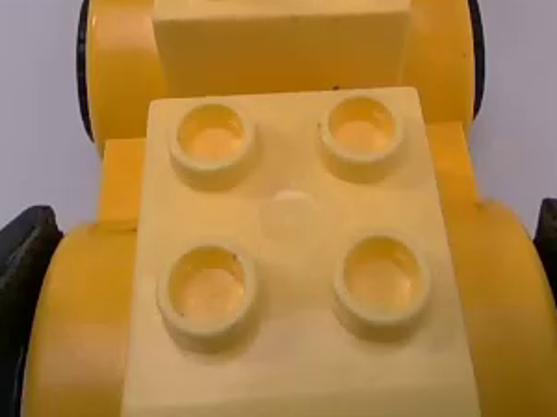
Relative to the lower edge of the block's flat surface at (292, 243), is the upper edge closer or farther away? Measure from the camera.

Farther away.

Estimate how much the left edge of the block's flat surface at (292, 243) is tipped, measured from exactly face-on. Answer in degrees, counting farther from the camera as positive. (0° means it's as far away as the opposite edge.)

1

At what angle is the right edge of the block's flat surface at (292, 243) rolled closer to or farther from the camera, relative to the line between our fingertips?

0°.

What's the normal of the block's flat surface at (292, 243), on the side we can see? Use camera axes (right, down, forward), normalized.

x=-0.03, y=-0.46, z=-0.89

